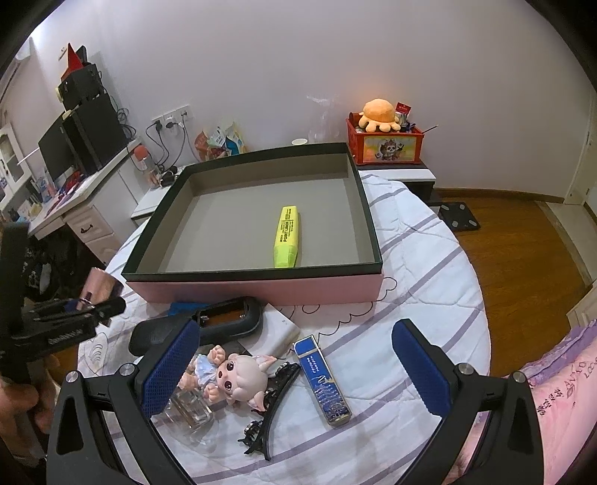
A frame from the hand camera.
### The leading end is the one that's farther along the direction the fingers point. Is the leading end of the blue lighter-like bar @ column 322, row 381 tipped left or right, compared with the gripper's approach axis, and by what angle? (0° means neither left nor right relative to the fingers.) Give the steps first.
Ends: upper column 301, row 339; lower column 343, row 423
Axis, lower to upper (right, down, forward): [-0.38, -0.62, 0.69]
Fingers: [-0.02, -0.20, 0.98]
Result: left by 25°

